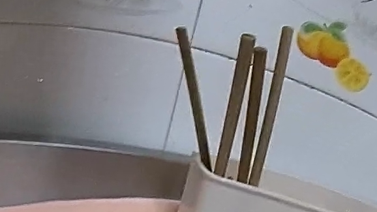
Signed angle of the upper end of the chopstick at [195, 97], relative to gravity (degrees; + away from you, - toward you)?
-5

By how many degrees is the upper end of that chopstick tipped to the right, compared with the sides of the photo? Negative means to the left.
-11

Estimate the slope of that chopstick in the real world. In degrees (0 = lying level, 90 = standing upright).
66 degrees

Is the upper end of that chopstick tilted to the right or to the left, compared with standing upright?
left

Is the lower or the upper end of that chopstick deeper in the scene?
lower

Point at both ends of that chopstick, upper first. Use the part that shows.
[180, 26] and [207, 170]

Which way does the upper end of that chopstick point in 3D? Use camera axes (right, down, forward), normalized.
x=-0.16, y=-0.97, z=-0.18

